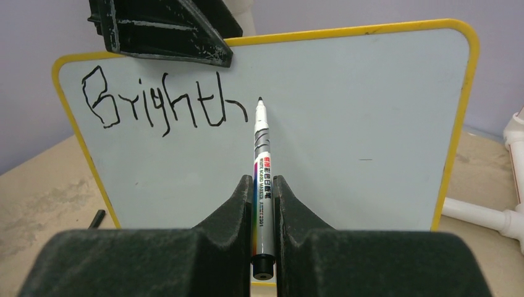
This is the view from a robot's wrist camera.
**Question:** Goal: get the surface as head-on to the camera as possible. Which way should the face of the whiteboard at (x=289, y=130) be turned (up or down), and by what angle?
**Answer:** Turn it up by 21°.

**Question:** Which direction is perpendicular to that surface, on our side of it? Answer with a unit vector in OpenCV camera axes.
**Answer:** (-0.17, 0.42, -0.89)

